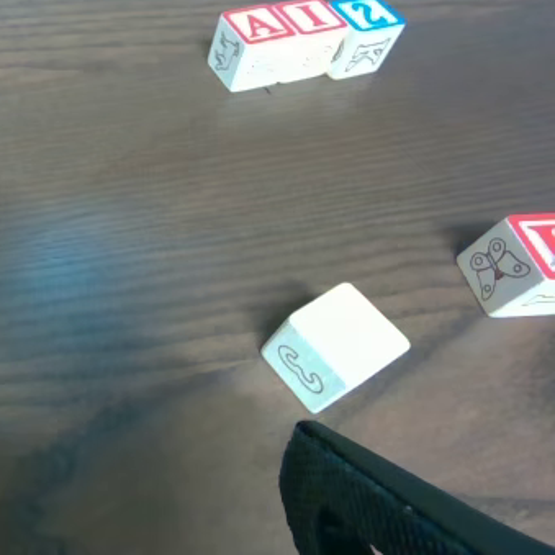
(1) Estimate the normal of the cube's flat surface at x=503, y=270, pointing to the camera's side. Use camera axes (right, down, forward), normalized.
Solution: (-0.91, 0.09, -0.41)
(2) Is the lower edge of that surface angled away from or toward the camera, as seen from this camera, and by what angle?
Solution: away from the camera by 8°
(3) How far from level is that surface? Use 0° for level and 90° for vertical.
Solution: 88°
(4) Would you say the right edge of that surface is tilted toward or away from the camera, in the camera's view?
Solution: toward the camera
